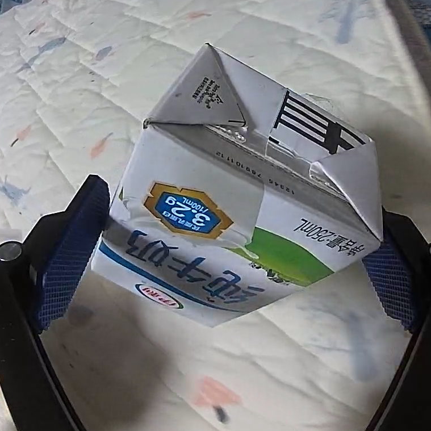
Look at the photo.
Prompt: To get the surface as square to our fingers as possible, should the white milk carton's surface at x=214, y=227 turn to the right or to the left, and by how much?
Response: turn it to the right by 13 deg

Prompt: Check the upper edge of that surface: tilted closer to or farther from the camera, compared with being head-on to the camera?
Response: closer to the camera

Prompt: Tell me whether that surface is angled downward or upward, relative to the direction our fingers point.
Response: downward

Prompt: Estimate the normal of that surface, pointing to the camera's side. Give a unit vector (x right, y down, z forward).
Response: (-0.23, 0.74, -0.63)

